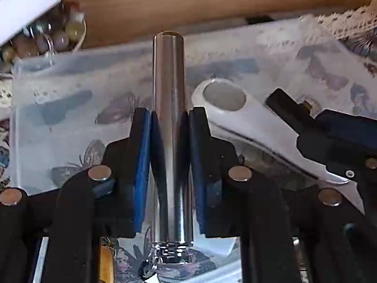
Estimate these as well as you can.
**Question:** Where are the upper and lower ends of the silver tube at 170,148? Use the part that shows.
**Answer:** 166,31 and 175,263

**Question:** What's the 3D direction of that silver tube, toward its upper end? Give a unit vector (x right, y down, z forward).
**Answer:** x=-0.06, y=-0.96, z=0.28

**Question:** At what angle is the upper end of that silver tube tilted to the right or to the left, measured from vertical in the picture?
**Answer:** 2° left

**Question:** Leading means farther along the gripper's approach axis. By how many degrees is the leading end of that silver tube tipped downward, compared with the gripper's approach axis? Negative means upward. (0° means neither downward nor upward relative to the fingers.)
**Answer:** -39

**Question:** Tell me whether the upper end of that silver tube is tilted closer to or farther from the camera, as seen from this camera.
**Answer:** farther

